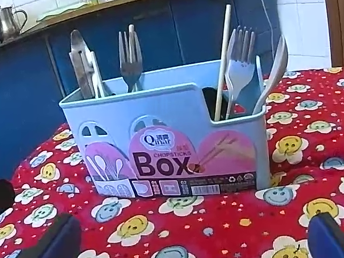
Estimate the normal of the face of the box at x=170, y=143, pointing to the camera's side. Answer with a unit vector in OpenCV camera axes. x=-0.22, y=0.45, z=-0.86
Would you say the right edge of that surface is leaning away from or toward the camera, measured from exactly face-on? Toward
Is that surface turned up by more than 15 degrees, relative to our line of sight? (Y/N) N
